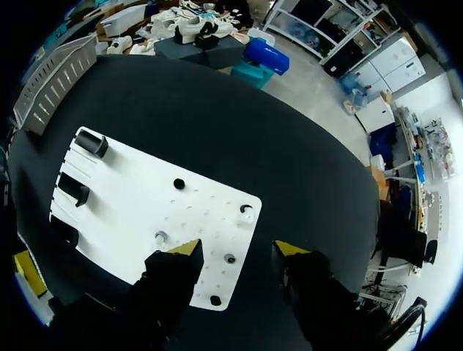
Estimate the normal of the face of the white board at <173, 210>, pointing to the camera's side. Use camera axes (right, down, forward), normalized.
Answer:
(0.25, -0.22, -0.94)
